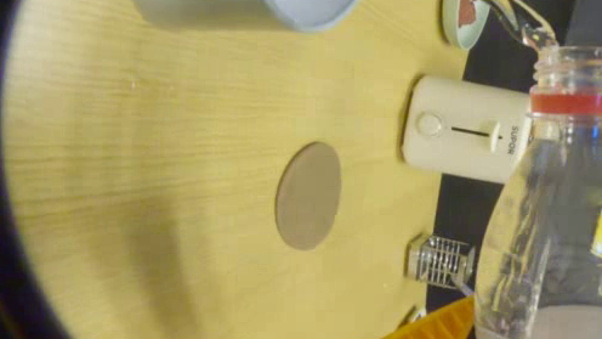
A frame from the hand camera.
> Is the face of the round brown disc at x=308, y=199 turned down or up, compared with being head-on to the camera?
Down
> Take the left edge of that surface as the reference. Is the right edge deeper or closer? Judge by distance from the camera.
Deeper
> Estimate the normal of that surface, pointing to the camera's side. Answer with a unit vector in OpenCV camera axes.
(0.78, 0.25, -0.58)
